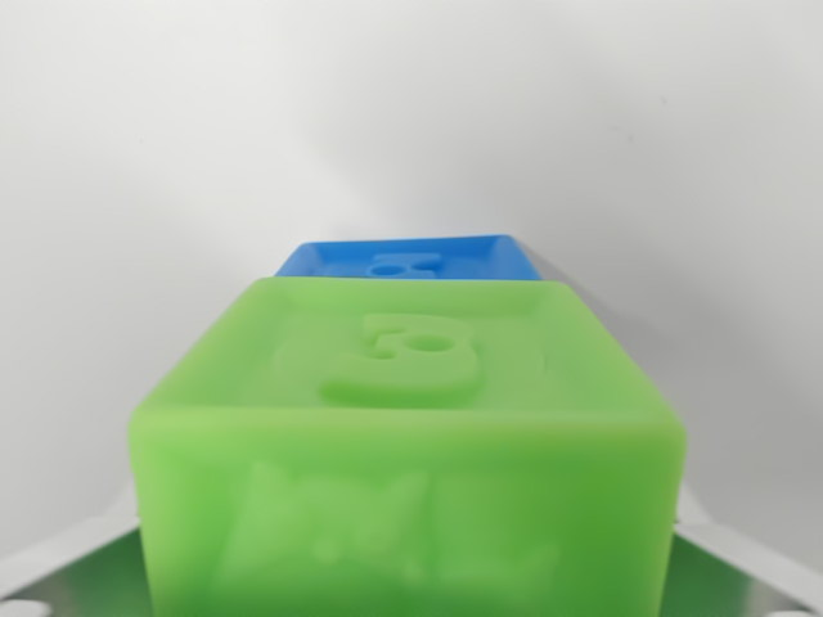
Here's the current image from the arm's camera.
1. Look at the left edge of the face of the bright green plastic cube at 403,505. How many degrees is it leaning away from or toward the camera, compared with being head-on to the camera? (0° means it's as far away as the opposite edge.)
0°.
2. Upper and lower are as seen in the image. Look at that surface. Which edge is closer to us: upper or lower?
Upper.
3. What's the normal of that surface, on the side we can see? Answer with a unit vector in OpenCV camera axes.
x=0.01, y=0.32, z=-0.95
